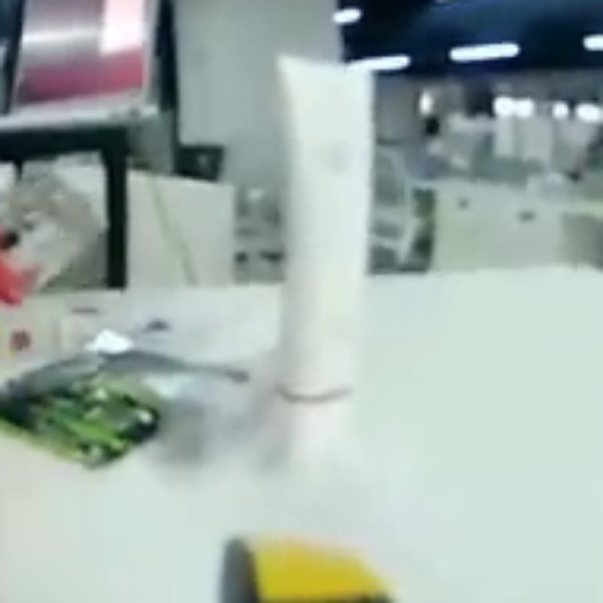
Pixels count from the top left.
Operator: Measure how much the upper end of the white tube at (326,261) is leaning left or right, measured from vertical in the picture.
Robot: right by 4°
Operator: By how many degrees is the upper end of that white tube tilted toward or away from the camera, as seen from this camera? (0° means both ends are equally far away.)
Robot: toward by 7°
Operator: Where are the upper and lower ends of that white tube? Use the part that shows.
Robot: (327,58) and (301,462)
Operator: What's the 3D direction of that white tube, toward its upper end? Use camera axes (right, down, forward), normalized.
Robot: [0.08, -0.98, -0.18]
